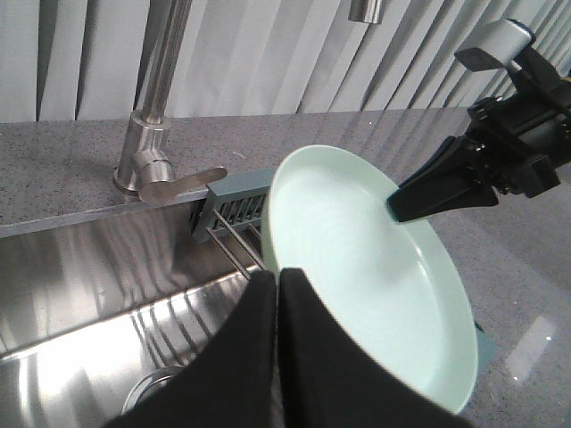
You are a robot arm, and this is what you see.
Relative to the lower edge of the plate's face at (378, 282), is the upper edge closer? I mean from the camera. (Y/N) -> N
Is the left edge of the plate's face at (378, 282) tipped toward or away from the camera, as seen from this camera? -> toward
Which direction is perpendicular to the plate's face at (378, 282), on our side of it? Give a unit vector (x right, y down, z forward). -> (0.58, -0.52, -0.63)
